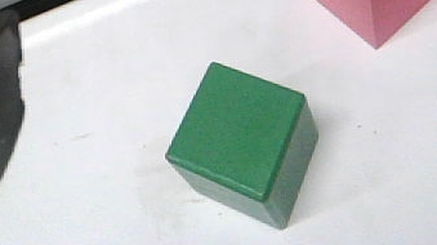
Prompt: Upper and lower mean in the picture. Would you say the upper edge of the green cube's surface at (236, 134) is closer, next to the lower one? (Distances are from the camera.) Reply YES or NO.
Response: NO

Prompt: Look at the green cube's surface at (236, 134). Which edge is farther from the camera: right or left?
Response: Left

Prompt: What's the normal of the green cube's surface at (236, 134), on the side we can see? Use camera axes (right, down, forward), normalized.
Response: (-0.25, -0.34, -0.90)

